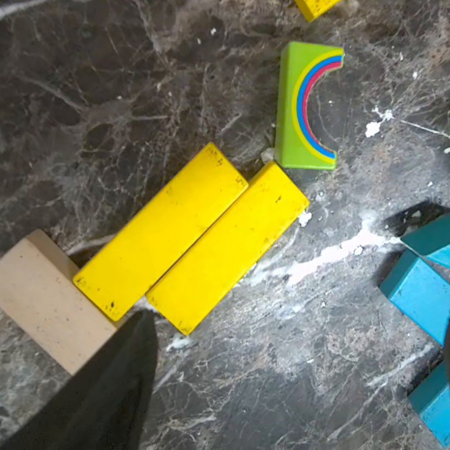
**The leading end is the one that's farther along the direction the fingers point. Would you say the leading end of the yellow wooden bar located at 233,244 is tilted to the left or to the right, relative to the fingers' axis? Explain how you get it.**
Ends: upper 291,179; lower 166,320
Axis, lower to upper (right, down, forward): x=0.68, y=-0.70, z=-0.22
Fingers: x=0.16, y=-0.66, z=0.74
Result: right

